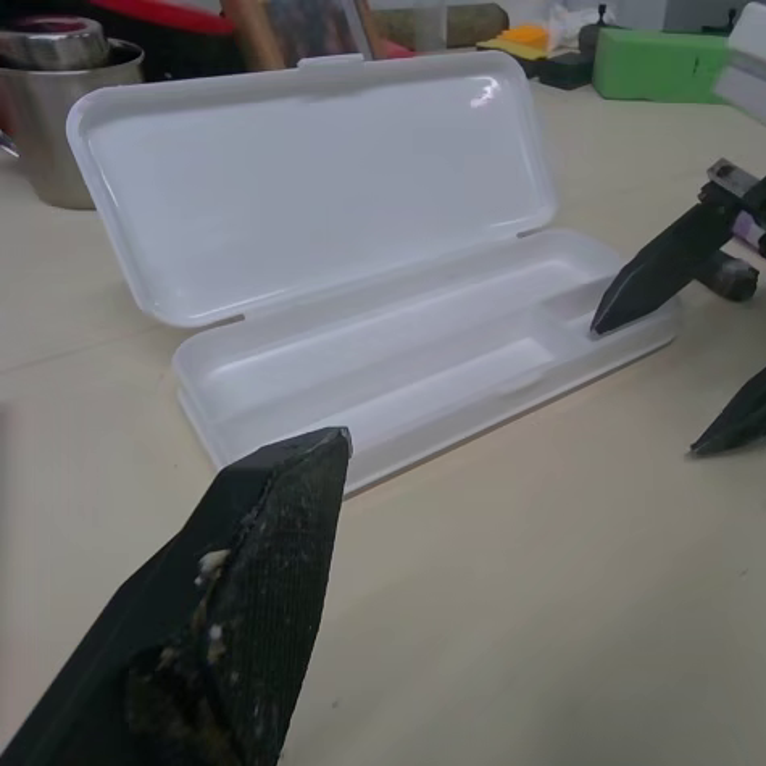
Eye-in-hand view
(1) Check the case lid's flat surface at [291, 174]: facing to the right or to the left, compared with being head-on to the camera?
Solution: right
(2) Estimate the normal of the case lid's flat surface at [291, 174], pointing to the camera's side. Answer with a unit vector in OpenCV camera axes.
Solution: x=0.39, y=0.06, z=-0.92
